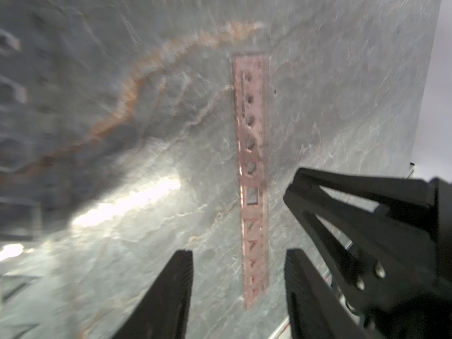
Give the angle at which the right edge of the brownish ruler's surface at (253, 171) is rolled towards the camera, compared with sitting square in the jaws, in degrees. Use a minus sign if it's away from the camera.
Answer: -40
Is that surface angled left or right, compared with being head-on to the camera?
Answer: right
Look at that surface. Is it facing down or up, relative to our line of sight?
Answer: down
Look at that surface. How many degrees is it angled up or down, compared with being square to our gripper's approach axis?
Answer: up by 11 degrees
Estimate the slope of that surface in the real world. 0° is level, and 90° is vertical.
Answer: 0 degrees
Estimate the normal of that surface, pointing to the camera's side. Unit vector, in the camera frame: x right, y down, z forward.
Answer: (0.62, 0.32, -0.72)
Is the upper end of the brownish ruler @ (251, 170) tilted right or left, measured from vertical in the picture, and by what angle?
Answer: left by 2 degrees
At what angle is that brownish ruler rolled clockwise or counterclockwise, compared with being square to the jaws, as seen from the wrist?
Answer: counterclockwise by 3 degrees
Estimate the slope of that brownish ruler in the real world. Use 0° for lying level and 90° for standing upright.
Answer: 0 degrees
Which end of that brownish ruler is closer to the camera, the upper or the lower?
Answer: the upper end
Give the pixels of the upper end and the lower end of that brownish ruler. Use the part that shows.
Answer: (247, 54) and (256, 308)
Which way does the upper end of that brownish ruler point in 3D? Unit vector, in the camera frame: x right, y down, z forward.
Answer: (-0.07, -0.89, -0.45)
